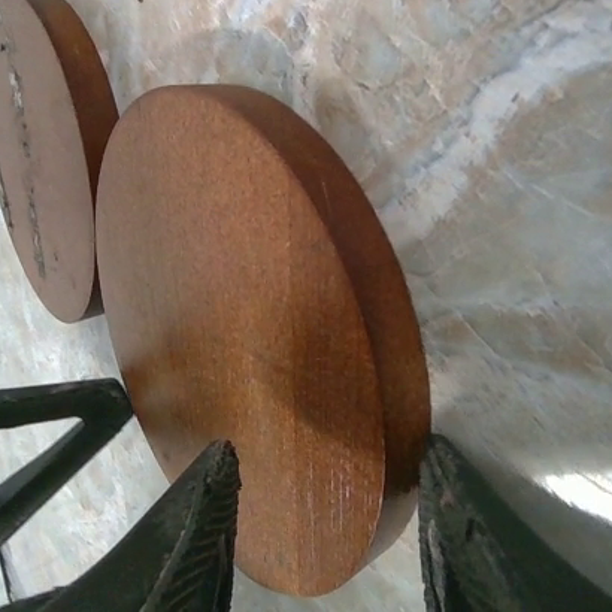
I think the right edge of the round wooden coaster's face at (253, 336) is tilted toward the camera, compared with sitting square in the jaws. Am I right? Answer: Yes.
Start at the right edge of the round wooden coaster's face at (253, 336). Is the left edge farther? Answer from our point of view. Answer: Yes.
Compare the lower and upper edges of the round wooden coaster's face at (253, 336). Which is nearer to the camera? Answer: Upper.
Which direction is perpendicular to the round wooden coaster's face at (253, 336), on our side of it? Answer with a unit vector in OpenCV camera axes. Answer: [-0.75, 0.28, -0.61]
